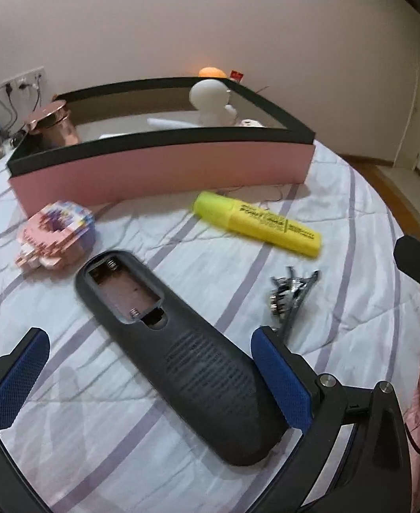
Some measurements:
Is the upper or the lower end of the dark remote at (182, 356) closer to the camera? lower
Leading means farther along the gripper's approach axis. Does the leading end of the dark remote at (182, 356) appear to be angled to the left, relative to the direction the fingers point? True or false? true
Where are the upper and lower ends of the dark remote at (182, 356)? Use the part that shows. (96, 254) and (272, 451)
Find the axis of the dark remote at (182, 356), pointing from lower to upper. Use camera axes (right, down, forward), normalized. x=-0.71, y=-0.54, z=0.46
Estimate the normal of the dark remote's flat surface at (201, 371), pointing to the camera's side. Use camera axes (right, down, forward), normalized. x=-0.07, y=-0.57, z=-0.82
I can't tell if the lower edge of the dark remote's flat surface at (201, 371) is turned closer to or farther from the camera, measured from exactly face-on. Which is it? closer
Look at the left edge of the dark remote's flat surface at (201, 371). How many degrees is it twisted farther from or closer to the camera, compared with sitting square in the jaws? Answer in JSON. {"direction": "farther", "degrees": 17}
